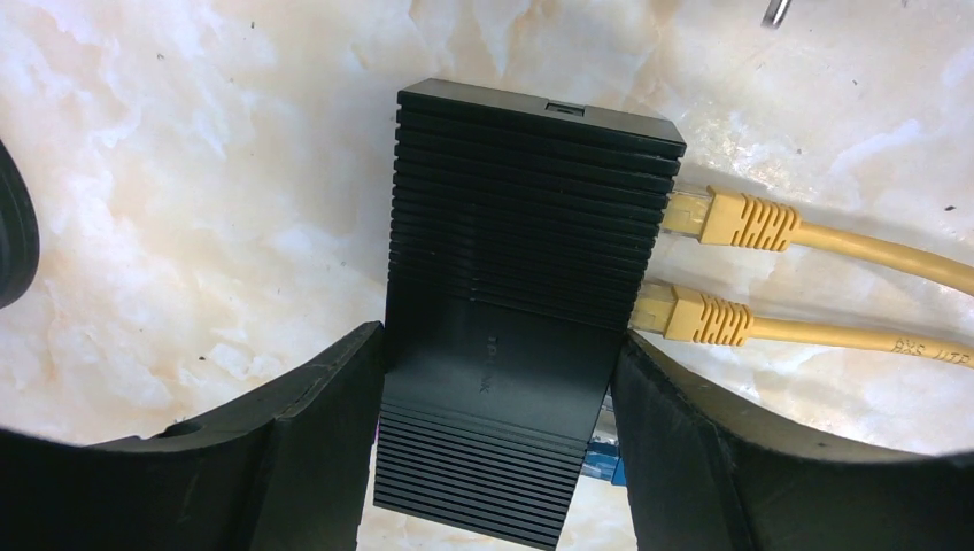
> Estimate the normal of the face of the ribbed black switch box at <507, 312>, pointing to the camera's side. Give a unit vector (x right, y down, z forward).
x=-0.16, y=0.43, z=-0.89
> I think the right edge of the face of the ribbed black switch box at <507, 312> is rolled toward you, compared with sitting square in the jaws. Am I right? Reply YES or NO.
YES
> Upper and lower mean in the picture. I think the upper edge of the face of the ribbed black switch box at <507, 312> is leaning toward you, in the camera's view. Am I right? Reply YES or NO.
YES
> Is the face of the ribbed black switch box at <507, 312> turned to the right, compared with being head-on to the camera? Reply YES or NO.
NO
